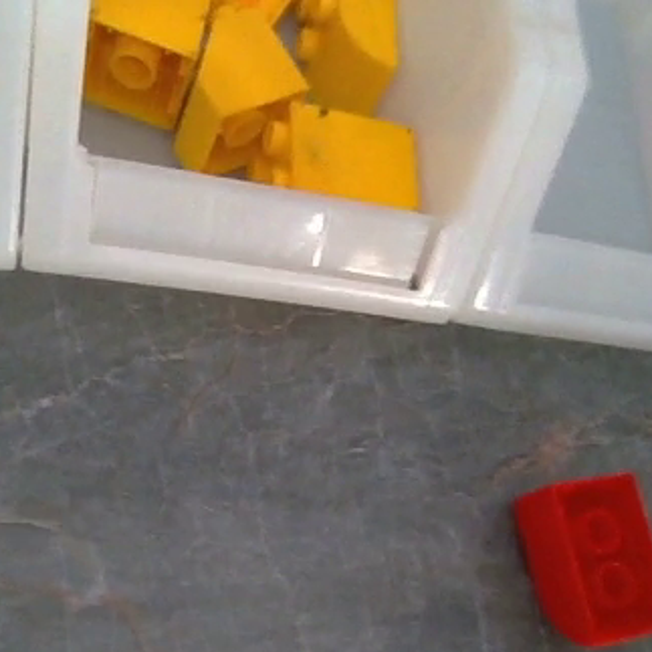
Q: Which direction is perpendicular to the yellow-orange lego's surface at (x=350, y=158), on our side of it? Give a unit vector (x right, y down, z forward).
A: [0.36, -0.40, -0.84]
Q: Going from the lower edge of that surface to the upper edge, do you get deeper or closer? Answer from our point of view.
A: Deeper.
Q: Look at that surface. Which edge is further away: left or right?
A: Right.
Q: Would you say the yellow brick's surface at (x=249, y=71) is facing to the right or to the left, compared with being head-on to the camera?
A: Right.
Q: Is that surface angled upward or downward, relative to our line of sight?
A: Up.
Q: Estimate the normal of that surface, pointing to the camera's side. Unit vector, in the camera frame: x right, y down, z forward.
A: [0.36, -0.41, -0.84]
